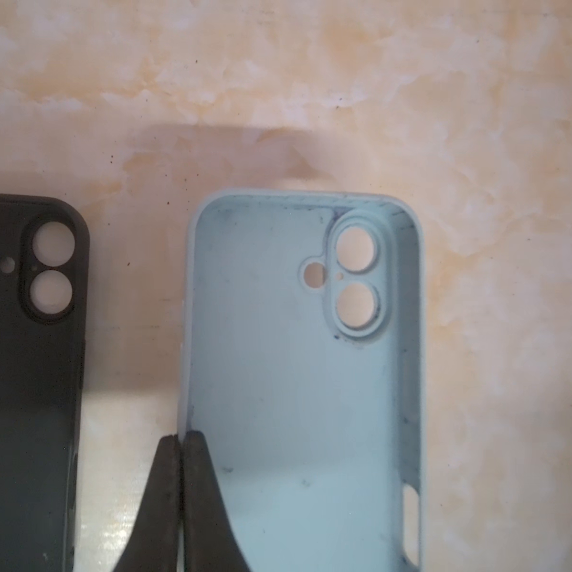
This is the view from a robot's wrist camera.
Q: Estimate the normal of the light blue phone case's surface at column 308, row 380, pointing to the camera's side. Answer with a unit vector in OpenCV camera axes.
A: x=0.40, y=-0.01, z=-0.92
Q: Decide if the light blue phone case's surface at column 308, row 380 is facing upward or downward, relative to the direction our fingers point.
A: Up
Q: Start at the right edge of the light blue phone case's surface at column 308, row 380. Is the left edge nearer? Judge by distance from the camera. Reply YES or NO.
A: YES
